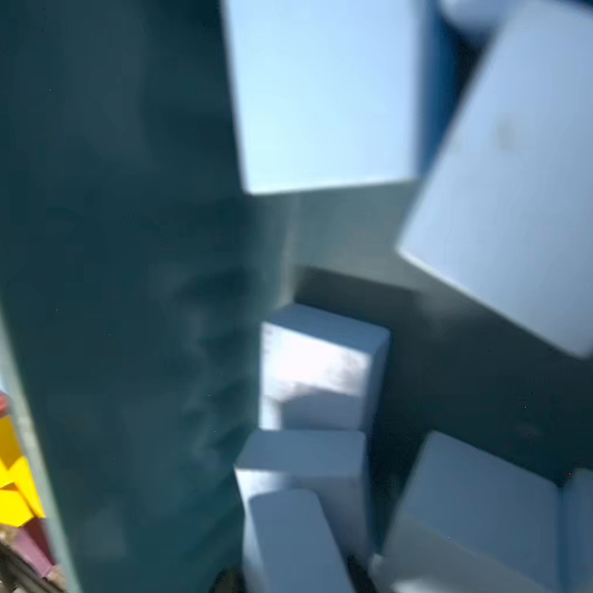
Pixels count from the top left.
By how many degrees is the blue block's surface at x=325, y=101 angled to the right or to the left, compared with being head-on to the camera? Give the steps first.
Normal (right, down, forward): (-0.46, 0.28, -0.84)
Result: 24° left
